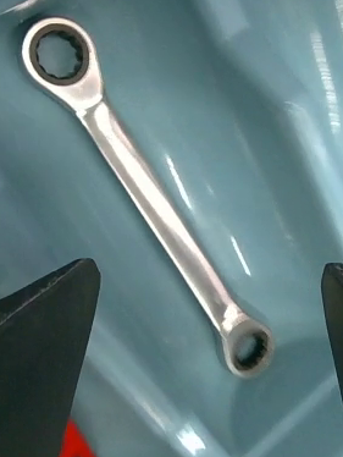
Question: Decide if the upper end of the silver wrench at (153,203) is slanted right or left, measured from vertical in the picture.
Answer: Left.

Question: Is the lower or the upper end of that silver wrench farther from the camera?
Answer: Lower.

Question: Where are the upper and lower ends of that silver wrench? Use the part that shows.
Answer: (34,24) and (264,368)

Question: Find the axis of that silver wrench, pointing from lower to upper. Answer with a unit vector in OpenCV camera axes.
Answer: (-0.49, -0.74, -0.45)

